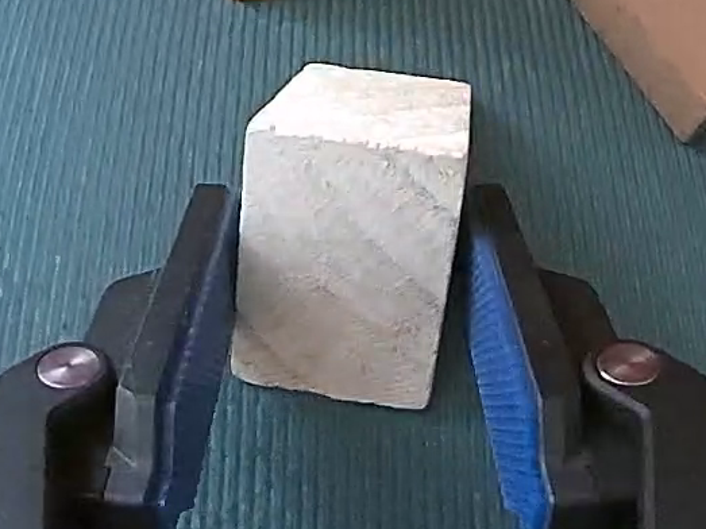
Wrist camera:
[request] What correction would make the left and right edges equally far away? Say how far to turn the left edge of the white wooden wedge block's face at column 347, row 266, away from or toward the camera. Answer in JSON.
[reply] {"turn": "toward", "degrees": 8}
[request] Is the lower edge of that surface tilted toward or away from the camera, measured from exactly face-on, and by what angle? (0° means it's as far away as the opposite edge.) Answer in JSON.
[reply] {"direction": "away", "degrees": 26}
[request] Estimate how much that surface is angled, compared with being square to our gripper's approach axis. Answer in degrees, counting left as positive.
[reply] 7
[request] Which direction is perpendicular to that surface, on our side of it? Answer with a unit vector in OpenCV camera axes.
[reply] (-0.11, 0.43, -0.90)
